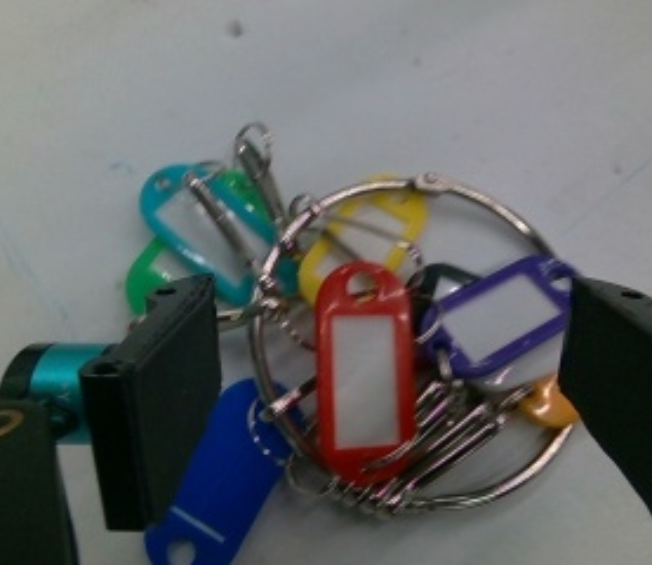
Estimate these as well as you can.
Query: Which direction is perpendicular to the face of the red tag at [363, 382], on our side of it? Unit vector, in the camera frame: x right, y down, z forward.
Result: [0.14, -0.13, -0.98]
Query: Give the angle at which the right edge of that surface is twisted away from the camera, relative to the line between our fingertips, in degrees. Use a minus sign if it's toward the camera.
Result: 10
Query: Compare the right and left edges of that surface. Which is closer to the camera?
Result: left
